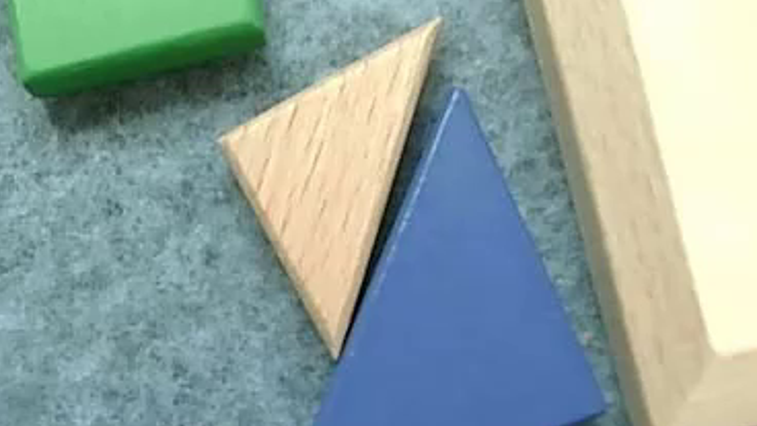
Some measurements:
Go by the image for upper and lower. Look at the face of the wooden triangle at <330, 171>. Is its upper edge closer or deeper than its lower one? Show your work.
Normal (right, down, forward): (0.05, -0.20, -0.98)
Result: Deeper.
